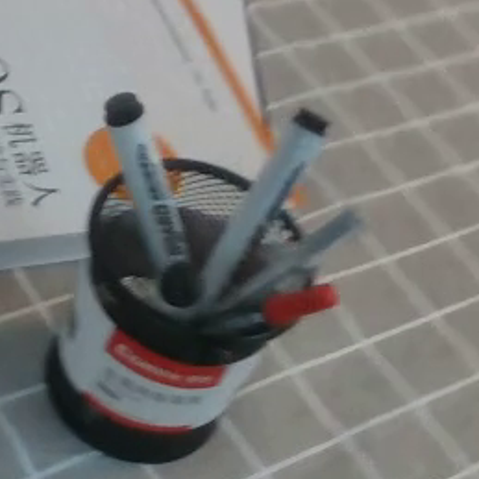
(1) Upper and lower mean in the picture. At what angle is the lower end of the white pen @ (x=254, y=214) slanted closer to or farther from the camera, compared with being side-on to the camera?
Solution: farther from the camera by 9 deg
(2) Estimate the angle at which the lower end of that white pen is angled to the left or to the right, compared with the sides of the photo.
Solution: to the left by 33 deg
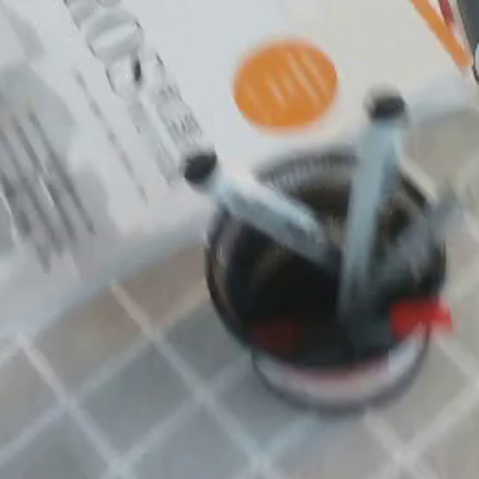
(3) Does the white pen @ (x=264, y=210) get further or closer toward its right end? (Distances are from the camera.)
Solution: further
